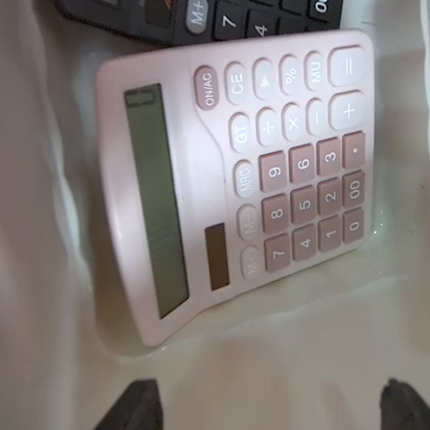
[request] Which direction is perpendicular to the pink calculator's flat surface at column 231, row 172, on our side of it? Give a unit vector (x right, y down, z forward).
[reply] x=0.42, y=0.29, z=-0.86
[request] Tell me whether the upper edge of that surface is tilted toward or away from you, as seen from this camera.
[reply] Toward.
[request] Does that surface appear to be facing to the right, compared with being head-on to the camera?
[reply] Yes.
